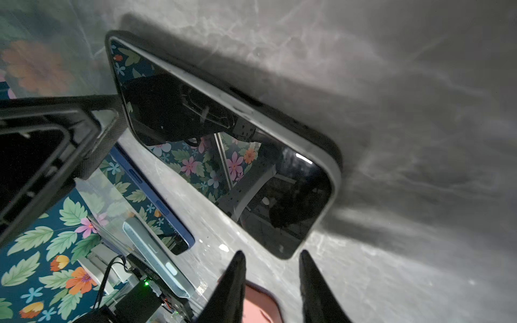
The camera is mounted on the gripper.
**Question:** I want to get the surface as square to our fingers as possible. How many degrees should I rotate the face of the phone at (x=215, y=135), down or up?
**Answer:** Turn it 4 deg up.

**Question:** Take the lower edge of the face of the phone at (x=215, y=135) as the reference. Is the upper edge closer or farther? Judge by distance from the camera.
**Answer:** Closer.

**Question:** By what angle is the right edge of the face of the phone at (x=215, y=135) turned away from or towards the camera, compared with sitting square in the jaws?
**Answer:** 29 deg towards.

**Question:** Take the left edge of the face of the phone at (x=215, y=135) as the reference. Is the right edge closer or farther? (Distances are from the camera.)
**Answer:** Closer.

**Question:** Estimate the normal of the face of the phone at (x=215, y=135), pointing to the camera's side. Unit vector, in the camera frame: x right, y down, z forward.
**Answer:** x=-0.51, y=0.47, z=-0.71

